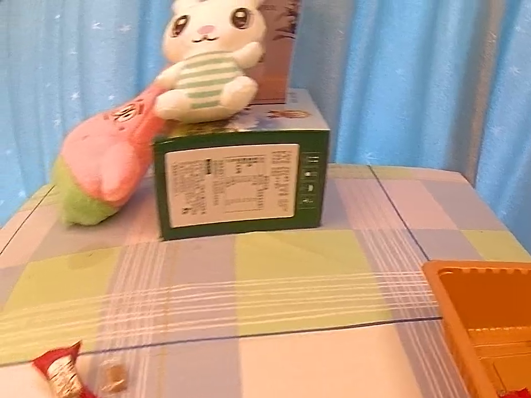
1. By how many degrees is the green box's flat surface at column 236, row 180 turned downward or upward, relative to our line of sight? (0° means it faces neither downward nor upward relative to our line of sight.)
20° down
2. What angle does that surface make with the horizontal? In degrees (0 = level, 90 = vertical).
86°
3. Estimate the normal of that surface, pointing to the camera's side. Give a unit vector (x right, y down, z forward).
x=0.04, y=0.38, z=-0.92
